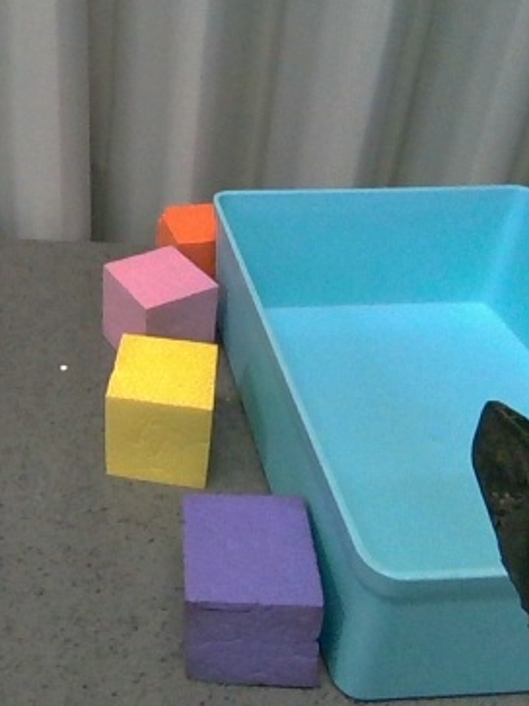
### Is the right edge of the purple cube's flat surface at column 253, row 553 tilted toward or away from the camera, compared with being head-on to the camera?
away from the camera

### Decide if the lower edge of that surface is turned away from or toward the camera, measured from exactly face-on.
toward the camera

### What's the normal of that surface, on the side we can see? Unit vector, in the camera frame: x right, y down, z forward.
[0.11, -0.78, -0.62]

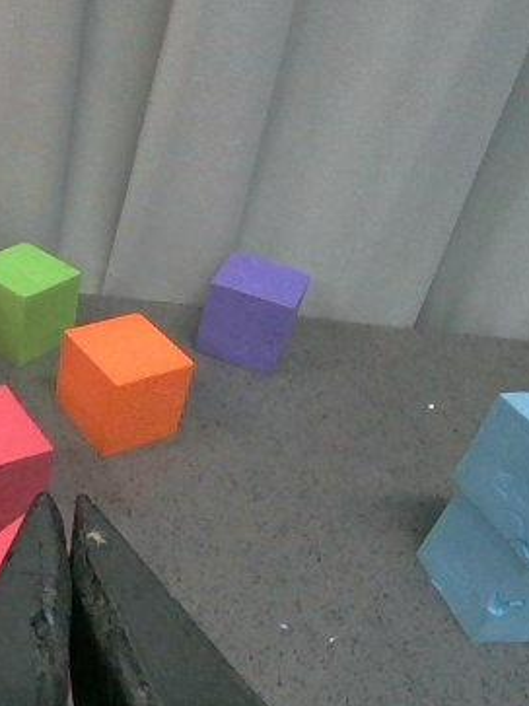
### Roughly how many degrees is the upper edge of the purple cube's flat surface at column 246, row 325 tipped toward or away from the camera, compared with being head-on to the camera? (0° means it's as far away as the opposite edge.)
28° toward the camera

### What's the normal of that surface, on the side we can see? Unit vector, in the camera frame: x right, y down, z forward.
[-0.27, 0.48, -0.83]

